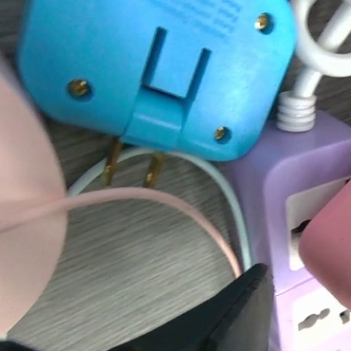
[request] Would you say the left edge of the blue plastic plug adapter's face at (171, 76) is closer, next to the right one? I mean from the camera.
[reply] Yes.
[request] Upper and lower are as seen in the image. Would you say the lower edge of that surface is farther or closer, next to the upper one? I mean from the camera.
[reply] Farther.
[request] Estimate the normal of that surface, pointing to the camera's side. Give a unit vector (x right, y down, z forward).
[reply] x=0.28, y=0.39, z=-0.87
